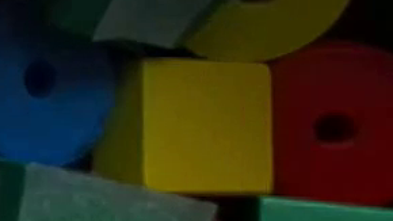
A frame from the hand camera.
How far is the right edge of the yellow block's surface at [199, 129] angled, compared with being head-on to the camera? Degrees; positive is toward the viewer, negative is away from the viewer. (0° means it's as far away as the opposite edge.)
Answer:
-34
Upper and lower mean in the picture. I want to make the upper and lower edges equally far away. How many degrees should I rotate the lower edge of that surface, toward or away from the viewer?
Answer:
turn it 5 degrees away from the viewer
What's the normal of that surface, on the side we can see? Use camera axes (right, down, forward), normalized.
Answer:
x=0.56, y=-0.09, z=-0.82
